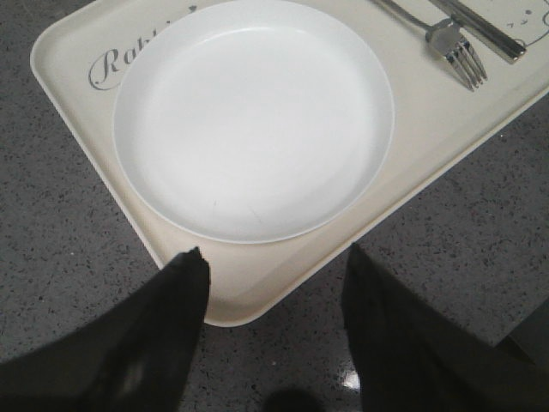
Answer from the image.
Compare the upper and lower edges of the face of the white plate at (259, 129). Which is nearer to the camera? lower
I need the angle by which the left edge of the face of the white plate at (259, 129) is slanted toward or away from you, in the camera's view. away by 5°
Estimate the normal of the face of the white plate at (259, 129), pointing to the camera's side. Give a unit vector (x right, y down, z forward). (-0.05, -0.33, -0.94)
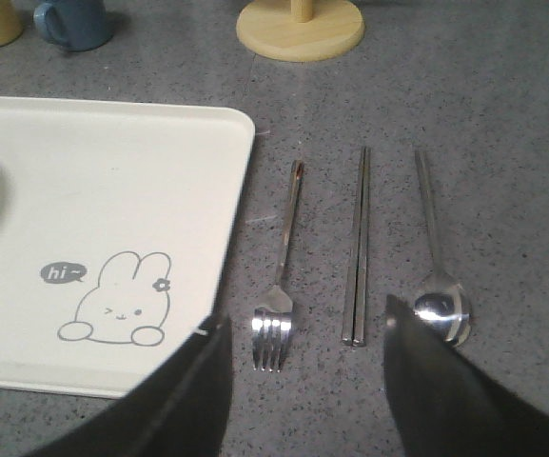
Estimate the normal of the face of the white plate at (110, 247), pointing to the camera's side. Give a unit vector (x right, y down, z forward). (-0.06, -0.63, -0.77)
